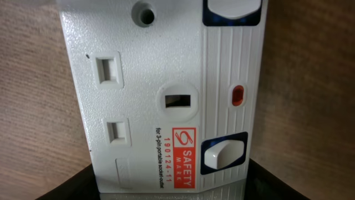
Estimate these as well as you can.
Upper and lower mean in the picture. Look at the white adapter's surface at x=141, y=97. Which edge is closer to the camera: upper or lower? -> the upper edge
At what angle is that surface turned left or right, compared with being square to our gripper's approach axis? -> 1° right
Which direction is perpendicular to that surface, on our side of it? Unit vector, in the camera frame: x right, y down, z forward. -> (0.02, 0.34, -0.94)
